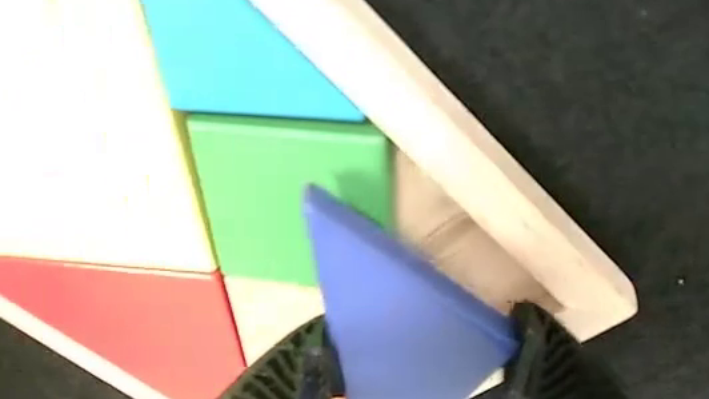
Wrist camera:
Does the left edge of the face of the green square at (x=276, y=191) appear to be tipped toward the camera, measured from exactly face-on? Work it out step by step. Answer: Normal (right, down, forward): x=-0.20, y=0.54, z=-0.82
Result: No
